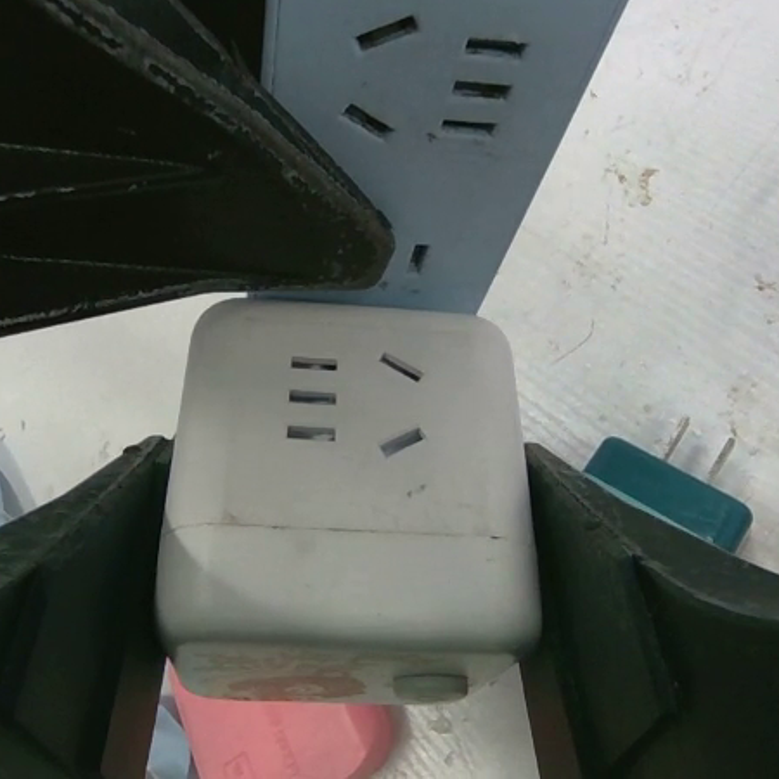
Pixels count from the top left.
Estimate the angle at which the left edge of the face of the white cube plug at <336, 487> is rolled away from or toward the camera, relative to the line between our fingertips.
Toward by 4°.

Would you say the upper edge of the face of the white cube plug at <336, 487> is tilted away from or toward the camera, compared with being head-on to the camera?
Away.

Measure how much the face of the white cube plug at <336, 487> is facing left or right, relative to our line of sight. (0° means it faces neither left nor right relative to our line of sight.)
Right by 3°.

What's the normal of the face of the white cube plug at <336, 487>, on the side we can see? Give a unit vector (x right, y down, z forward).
(0.11, -0.55, -0.83)

